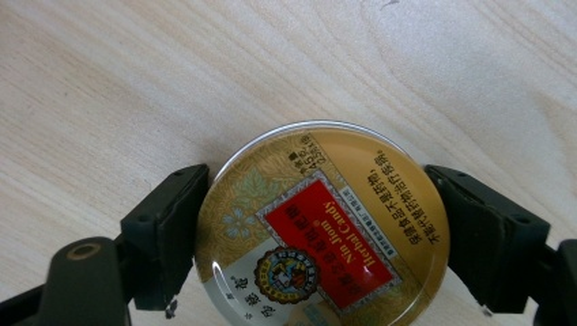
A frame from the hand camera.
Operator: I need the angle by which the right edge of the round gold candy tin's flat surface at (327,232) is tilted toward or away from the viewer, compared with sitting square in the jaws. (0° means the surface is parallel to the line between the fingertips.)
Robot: 1 deg toward the viewer
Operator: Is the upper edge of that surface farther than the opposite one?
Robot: no
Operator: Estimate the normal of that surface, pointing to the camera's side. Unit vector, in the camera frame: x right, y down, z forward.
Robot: [-0.01, 0.24, -0.97]
